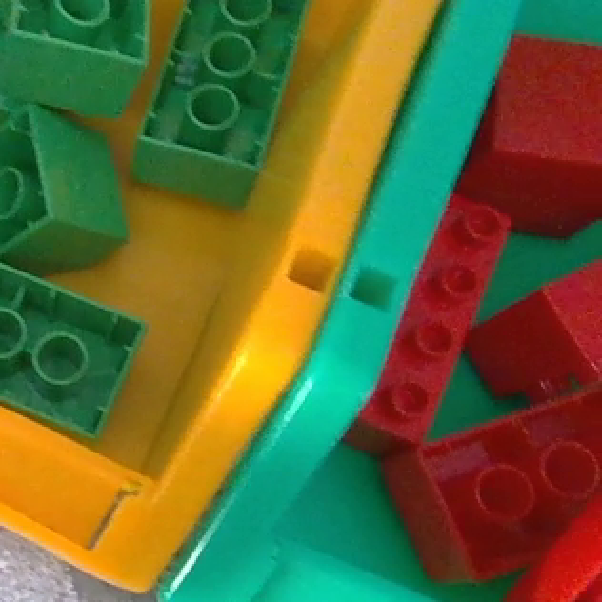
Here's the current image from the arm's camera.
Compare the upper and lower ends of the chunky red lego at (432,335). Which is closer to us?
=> the lower end
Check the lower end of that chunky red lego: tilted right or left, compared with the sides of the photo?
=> left
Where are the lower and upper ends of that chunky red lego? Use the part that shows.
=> (381,456) and (489,203)
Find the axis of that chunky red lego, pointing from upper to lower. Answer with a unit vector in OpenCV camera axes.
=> x=-0.33, y=0.81, z=-0.47
